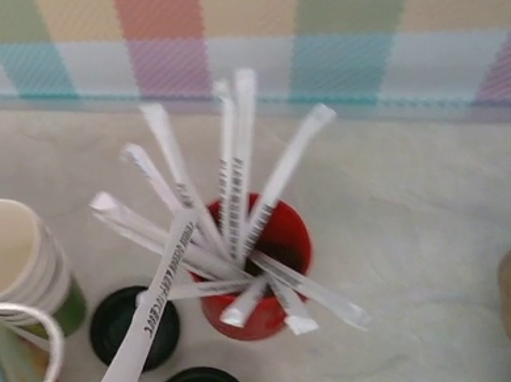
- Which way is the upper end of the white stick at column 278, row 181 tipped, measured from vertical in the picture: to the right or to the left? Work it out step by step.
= Ends: upper column 320, row 103; lower column 240, row 252
Result: Right.
